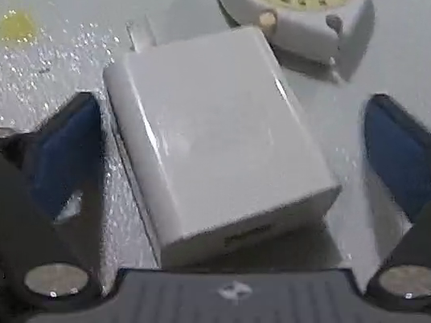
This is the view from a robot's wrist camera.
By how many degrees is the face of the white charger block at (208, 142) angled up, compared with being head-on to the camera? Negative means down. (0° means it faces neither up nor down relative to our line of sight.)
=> 24
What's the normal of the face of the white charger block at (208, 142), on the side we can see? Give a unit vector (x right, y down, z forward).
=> [0.07, -0.38, -0.92]
